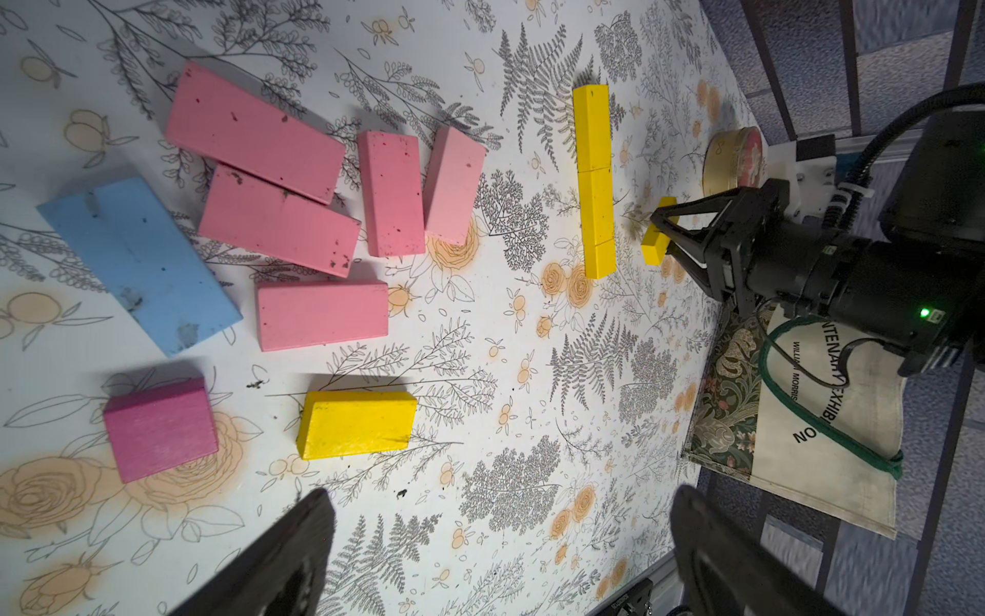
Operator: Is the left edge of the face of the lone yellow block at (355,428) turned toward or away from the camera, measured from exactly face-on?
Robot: Toward
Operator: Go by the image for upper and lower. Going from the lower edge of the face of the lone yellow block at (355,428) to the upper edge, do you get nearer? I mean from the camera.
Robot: Yes
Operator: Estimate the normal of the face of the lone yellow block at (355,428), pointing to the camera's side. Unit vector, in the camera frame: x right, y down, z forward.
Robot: (0.63, 0.18, -0.76)
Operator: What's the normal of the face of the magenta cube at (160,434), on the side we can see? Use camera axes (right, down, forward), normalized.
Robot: (0.63, 0.17, -0.76)
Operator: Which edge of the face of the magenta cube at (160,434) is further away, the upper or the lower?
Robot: Lower
